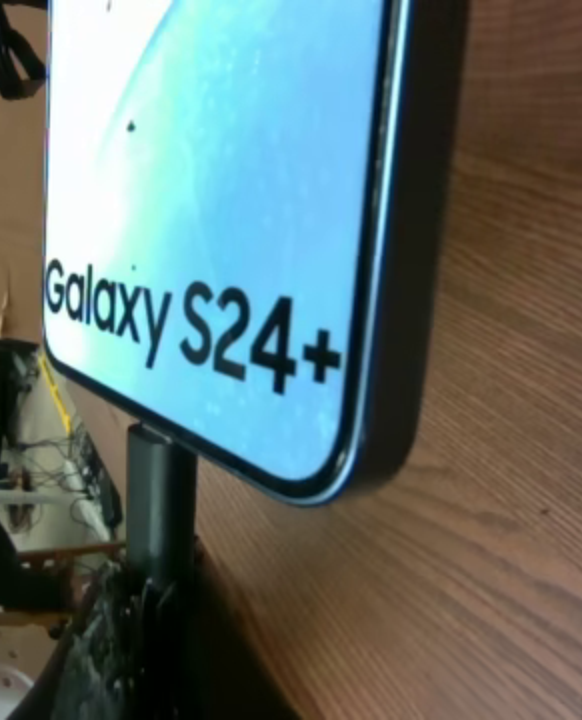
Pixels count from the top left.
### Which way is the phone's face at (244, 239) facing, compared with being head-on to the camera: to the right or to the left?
left

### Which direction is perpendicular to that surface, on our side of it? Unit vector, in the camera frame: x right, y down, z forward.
[-0.65, 0.01, -0.76]

